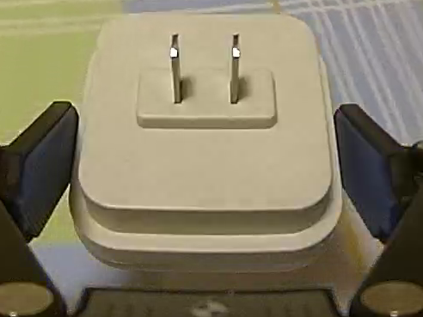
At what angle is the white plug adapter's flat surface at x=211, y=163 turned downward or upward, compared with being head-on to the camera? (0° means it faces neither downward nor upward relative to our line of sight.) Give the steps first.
Normal (right, down, forward): (-0.01, -0.49, -0.87)
Result: up by 29°
